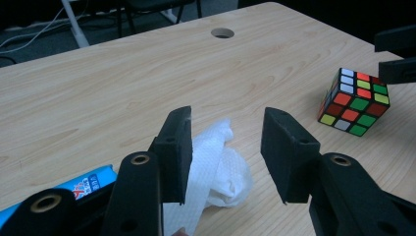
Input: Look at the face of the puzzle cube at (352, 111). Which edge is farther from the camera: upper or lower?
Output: lower
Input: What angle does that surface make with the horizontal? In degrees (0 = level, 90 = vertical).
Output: 90°
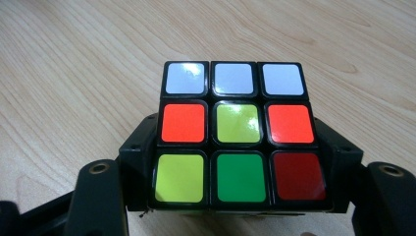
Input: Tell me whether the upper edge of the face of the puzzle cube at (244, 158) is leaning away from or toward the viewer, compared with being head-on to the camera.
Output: away
